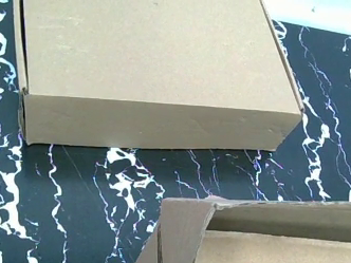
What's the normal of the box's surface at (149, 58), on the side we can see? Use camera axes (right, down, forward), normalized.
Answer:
(0.28, -0.62, -0.73)
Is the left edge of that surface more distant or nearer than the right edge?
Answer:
nearer
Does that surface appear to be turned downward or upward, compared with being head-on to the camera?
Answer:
up
